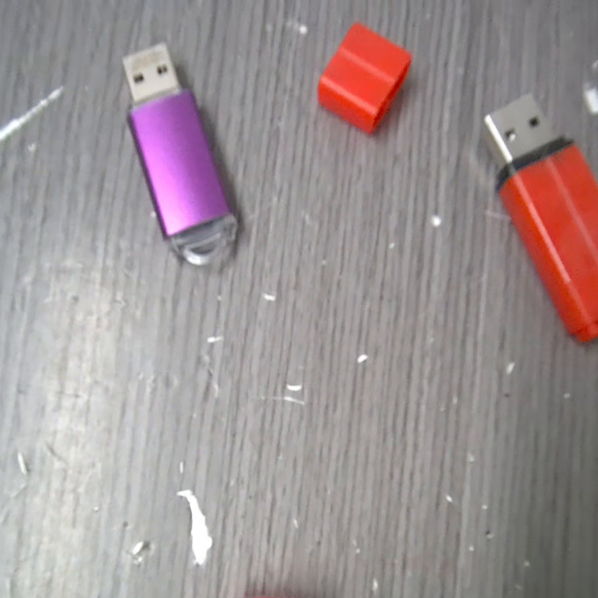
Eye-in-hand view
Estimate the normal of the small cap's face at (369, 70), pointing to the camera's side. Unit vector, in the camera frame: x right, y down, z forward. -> [-0.06, -0.30, -0.95]
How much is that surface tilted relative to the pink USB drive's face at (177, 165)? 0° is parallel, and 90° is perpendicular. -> 5°
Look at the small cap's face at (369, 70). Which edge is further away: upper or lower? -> upper
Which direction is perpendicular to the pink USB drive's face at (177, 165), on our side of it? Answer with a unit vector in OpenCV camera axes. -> [0.02, -0.34, -0.94]
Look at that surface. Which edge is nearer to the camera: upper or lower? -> lower
